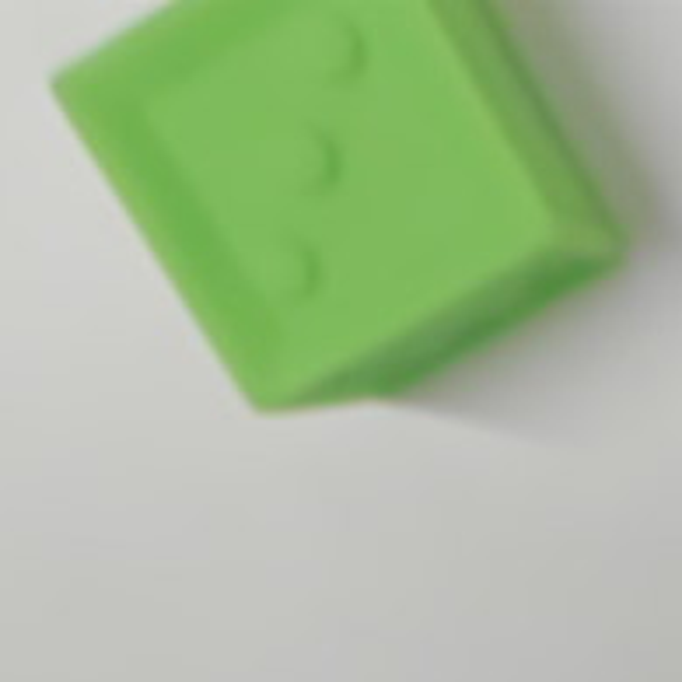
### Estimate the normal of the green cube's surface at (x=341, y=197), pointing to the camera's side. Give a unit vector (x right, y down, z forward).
[-0.33, 0.01, -0.94]

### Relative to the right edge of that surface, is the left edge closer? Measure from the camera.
no

